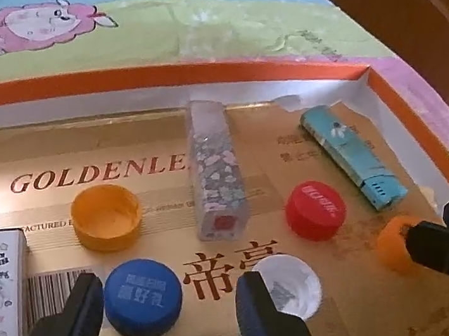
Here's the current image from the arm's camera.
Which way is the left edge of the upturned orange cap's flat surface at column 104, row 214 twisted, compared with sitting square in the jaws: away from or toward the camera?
Toward the camera

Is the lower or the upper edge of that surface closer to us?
The lower edge

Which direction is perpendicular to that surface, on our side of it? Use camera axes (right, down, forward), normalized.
[0.30, -0.53, -0.79]

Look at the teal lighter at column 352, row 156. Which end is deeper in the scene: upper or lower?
The upper end

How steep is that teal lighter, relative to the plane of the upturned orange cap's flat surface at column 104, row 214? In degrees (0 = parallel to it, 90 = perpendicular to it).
14 deg

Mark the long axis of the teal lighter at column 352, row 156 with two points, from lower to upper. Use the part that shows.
column 394, row 206 and column 307, row 109

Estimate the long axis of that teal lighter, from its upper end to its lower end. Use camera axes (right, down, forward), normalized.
[0.46, 0.68, -0.58]

